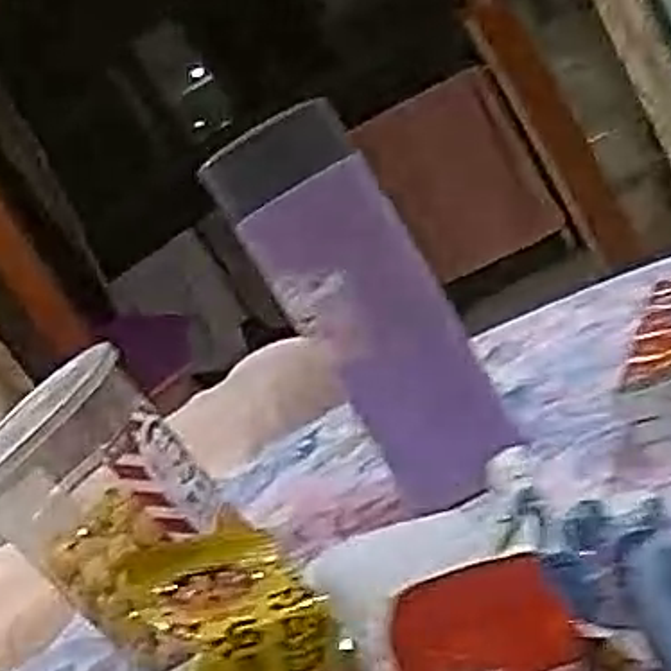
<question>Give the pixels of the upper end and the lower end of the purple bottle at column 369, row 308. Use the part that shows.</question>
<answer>column 263, row 124 and column 474, row 495</answer>
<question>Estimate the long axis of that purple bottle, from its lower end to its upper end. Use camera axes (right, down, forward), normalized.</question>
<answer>x=-0.50, y=-0.86, z=-0.12</answer>
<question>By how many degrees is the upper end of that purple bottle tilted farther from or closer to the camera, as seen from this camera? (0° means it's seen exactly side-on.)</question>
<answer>closer by 7°</answer>
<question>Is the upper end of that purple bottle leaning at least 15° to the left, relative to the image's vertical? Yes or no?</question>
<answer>yes</answer>
